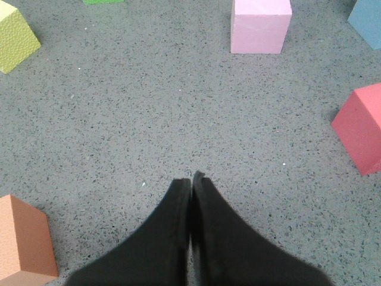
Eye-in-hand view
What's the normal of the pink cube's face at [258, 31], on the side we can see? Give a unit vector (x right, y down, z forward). x=-0.09, y=0.88, z=-0.46
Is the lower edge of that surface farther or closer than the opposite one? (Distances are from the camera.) farther
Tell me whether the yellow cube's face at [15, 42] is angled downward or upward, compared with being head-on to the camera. down
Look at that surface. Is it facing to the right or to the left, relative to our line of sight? right
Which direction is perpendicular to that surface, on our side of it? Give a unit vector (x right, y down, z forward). x=0.83, y=0.48, z=-0.30
